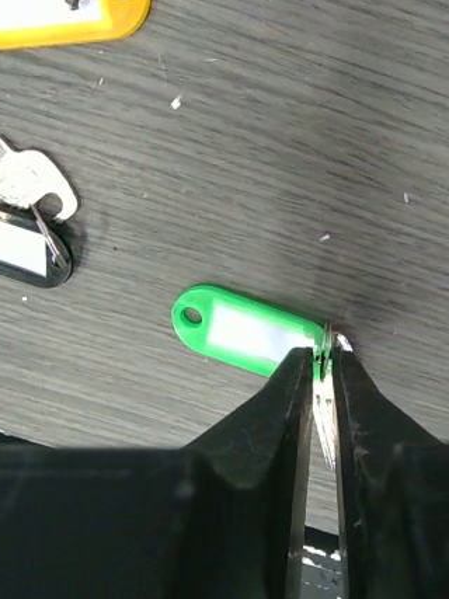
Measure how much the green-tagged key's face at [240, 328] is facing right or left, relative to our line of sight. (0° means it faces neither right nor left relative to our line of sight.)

16 deg left

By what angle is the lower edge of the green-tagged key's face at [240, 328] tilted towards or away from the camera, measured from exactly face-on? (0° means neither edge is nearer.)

29 deg away

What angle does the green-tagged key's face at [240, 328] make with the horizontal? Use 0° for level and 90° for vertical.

2 deg

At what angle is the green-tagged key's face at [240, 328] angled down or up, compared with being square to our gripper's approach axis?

25 deg up

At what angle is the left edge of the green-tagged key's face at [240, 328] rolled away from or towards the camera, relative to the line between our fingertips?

6 deg away

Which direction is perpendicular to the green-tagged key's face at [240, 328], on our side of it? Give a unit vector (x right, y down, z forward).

[-0.27, 0.42, -0.86]

